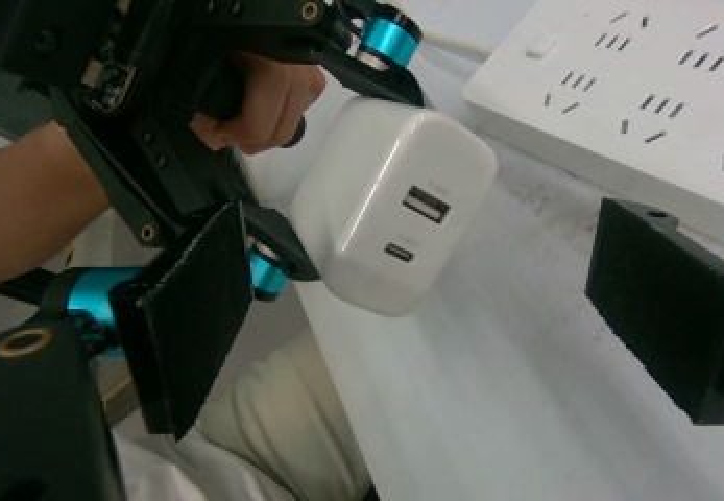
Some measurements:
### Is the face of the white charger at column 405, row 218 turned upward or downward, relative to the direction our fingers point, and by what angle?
0°

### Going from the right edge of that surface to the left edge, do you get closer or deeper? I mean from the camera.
closer

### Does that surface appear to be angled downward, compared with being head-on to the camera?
yes

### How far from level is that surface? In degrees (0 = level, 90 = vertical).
61°

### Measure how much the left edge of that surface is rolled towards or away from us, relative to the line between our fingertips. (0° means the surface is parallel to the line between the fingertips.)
towards by 7°

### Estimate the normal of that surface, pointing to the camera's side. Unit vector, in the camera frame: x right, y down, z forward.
[0.08, 0.31, -0.95]

